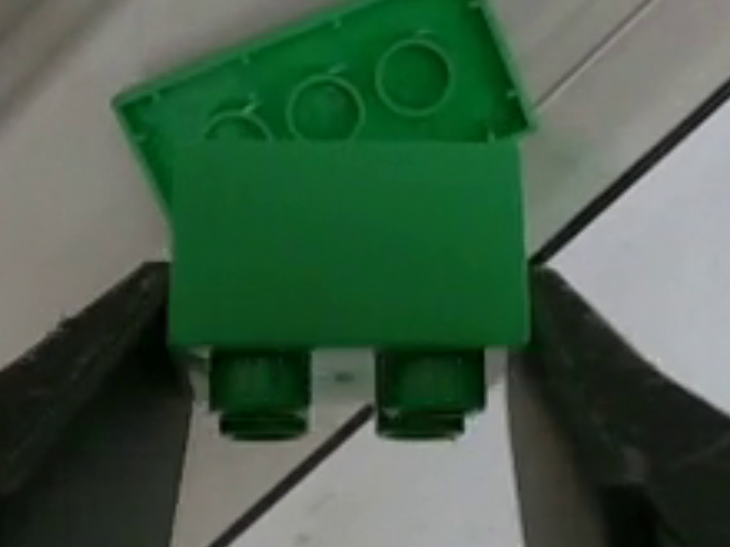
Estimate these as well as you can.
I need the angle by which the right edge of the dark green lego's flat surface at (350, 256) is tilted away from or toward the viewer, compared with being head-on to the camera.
Toward by 2°

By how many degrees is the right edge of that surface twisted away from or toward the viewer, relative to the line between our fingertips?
0°

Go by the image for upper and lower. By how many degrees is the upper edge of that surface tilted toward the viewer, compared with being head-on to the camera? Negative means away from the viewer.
-6

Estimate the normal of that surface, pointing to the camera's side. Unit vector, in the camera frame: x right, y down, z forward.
[-0.02, -0.09, -1.00]

